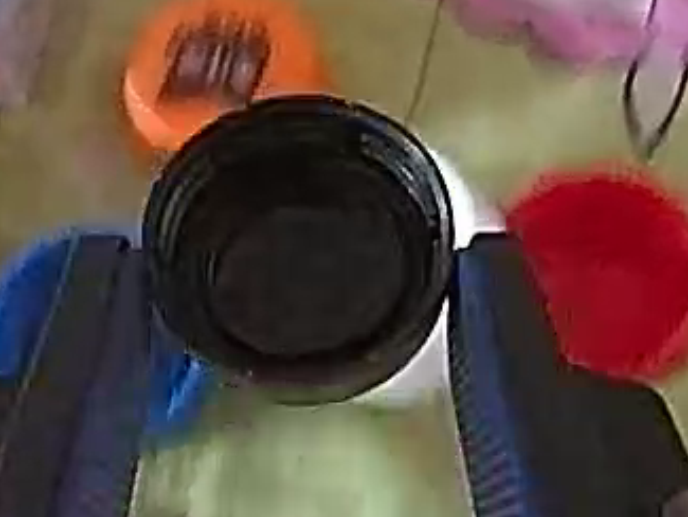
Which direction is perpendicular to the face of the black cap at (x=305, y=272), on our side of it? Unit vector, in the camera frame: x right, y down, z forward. x=-0.06, y=-0.31, z=-0.95
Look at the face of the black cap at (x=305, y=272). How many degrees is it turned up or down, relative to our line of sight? 18° up
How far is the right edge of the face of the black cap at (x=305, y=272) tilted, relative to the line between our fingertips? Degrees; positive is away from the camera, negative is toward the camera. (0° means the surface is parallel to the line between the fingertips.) -5
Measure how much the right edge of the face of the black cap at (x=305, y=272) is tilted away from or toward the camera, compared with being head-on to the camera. 5° toward the camera
